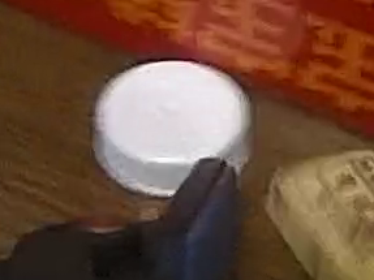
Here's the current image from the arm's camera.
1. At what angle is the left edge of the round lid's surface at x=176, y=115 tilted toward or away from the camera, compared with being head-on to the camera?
away by 4 deg
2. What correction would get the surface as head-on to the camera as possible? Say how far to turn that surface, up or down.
turn it down by 41 deg
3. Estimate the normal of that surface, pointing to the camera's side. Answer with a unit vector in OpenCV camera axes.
(-0.05, -0.64, -0.77)
